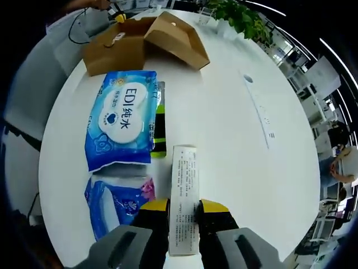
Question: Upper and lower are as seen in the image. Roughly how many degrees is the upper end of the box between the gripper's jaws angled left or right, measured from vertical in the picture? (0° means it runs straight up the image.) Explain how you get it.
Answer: Ends: upper x=185, y=145; lower x=184, y=255
Result: Right by 1°.

